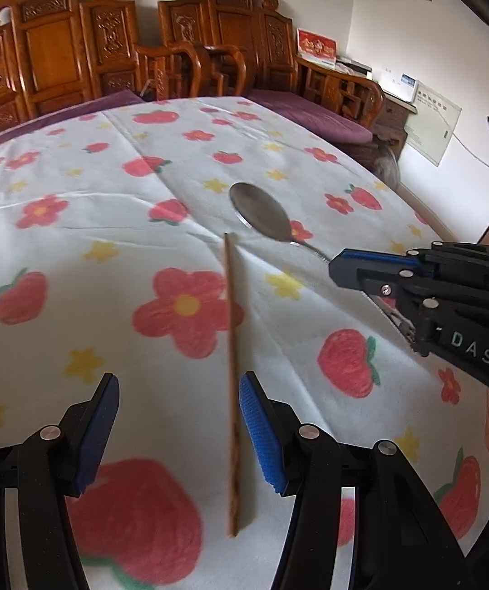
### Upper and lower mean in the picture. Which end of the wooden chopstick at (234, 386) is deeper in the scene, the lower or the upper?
the upper end

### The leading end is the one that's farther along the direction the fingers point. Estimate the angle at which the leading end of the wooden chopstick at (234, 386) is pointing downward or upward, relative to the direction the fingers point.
42 deg upward

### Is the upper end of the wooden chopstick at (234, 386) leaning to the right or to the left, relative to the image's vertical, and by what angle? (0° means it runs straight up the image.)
1 deg to the left

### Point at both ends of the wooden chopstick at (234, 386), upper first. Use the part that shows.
(225, 233) and (231, 537)

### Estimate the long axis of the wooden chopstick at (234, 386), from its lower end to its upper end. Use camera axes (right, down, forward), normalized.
(-0.08, -0.81, 0.58)

